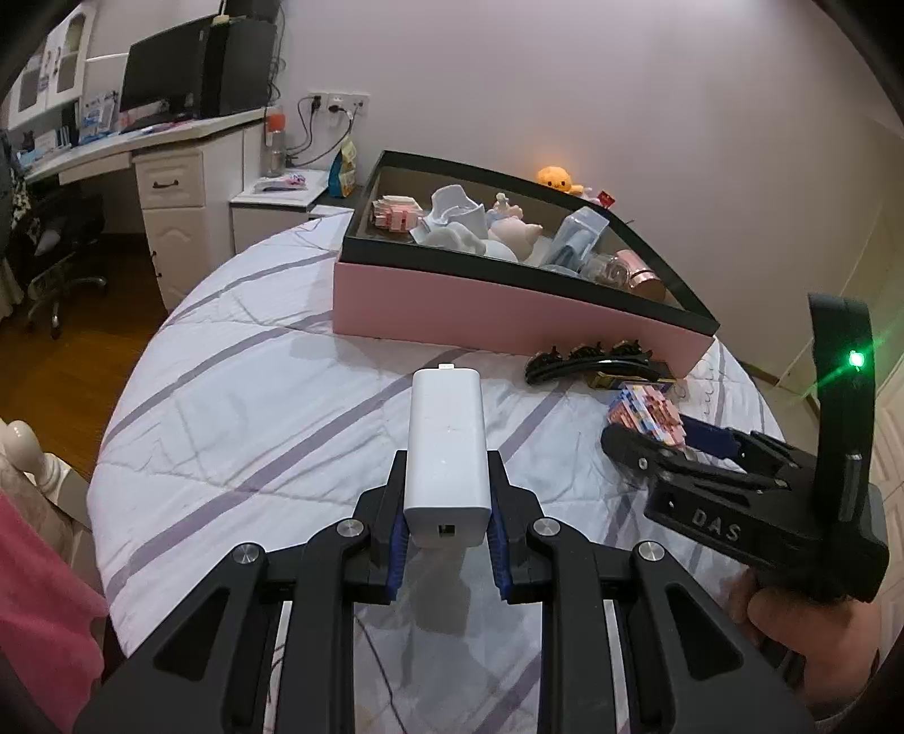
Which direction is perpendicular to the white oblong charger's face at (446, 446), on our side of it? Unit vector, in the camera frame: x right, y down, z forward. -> x=0.00, y=-0.68, z=-0.73
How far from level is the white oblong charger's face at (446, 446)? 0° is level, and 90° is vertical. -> 14 degrees.
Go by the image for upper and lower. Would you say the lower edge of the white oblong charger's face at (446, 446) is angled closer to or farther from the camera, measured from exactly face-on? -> Closer.
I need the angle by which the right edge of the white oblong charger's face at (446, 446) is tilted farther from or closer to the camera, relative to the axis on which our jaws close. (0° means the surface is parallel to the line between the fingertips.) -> Closer by 2 degrees.
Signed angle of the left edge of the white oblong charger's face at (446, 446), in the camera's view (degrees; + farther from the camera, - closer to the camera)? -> 1
